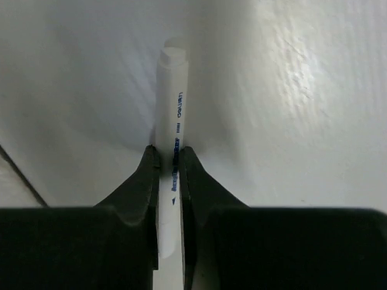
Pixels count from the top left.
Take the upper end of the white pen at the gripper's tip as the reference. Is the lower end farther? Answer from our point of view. yes
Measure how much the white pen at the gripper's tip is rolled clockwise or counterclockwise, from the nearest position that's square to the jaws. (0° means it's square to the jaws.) 2 degrees clockwise
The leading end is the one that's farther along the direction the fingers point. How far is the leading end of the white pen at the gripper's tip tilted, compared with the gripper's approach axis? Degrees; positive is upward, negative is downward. 69
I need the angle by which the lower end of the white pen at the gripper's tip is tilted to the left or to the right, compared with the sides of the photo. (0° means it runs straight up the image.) 1 degree to the left
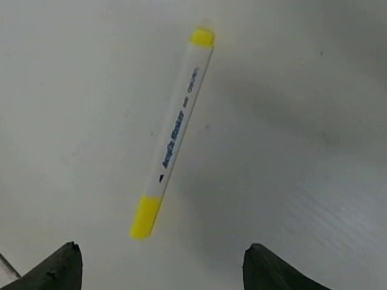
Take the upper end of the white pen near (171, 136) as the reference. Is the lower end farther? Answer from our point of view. yes
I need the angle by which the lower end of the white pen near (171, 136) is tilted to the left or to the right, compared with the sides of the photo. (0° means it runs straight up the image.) 18 degrees to the left
